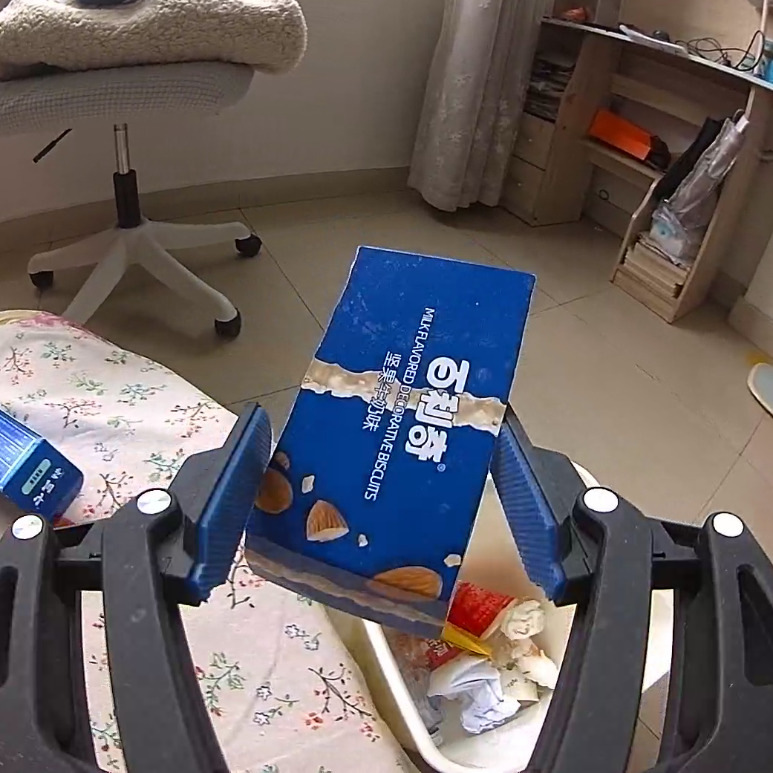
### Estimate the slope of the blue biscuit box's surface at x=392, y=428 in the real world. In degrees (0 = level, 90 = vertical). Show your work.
Normal (right, down, forward): [-0.16, -0.30, -0.94]
Up: [0.13, -0.70, -0.70]
Result: 32°

